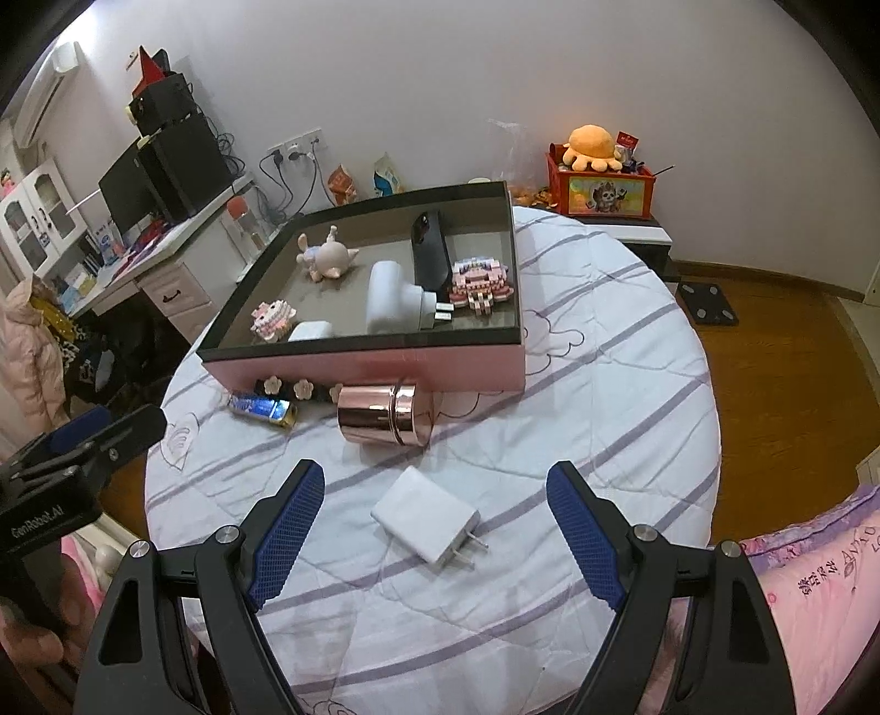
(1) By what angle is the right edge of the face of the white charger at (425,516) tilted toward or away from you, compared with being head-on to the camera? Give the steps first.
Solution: Normal (right, down, forward): x=-0.21, y=-0.63, z=-0.75
Result: 15 deg toward me
